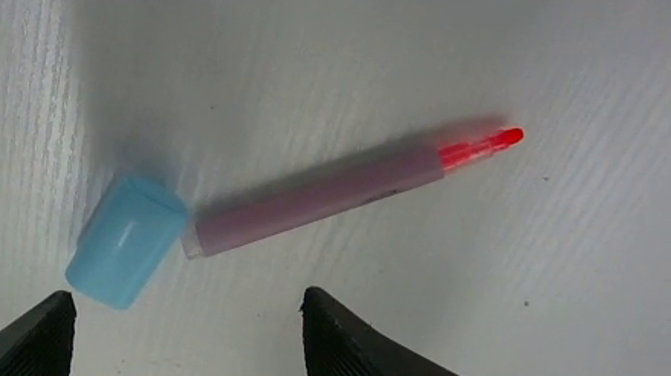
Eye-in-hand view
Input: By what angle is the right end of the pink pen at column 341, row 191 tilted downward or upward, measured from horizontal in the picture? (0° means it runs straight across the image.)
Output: 19 deg up
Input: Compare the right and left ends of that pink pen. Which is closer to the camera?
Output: left
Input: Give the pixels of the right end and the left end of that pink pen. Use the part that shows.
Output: column 522, row 130 and column 183, row 245
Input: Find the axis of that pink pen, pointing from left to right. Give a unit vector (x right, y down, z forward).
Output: (0.94, -0.32, 0.13)
